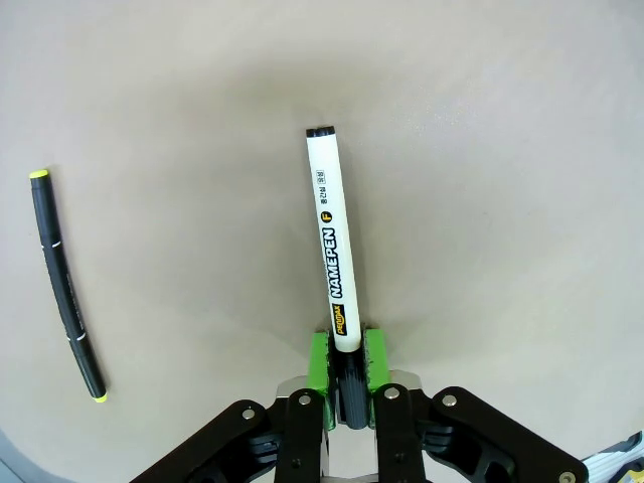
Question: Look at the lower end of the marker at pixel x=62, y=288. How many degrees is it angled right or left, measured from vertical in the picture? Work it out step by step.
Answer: Ends: lower x=103, y=402; upper x=39, y=170
Result: right by 15 degrees

